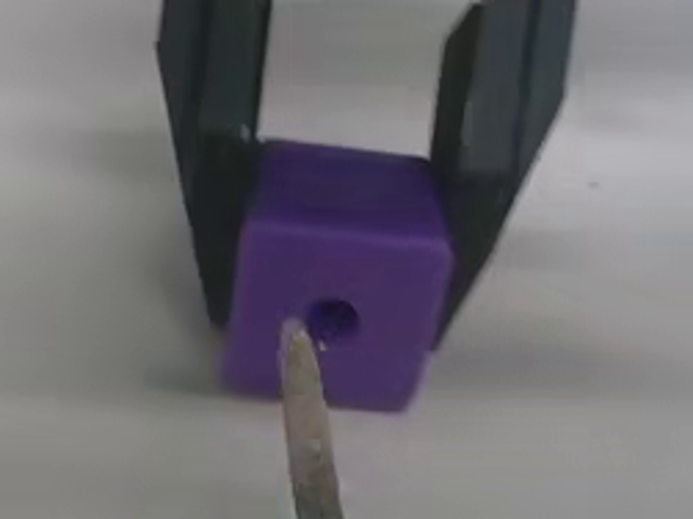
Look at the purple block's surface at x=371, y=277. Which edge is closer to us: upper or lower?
Upper
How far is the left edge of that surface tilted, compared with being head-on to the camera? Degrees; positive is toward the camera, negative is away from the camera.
2
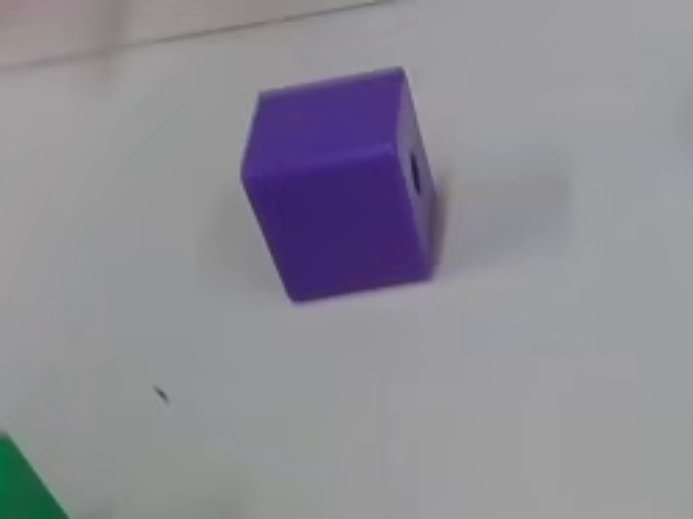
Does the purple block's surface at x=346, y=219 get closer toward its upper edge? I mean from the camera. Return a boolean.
True
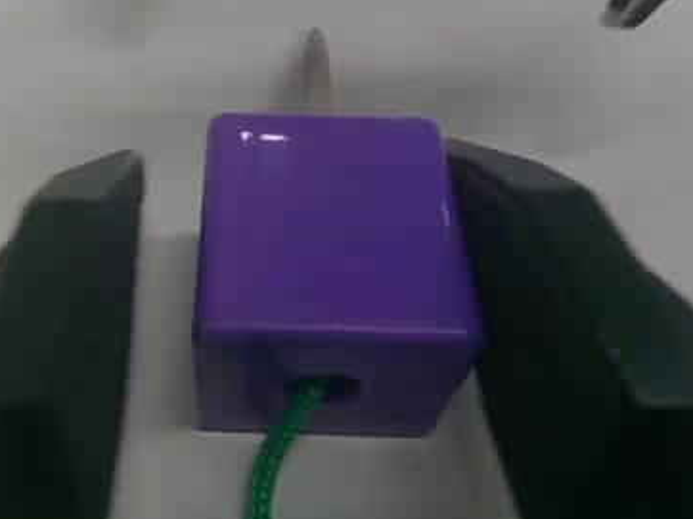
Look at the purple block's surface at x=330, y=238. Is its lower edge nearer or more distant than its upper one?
Nearer
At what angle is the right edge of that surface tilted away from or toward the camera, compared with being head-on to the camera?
6° away
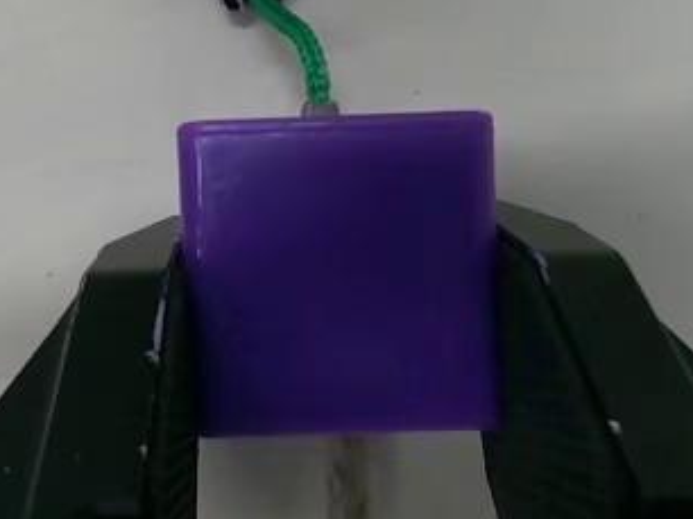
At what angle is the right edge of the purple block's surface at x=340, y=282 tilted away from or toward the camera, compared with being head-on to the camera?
5° away
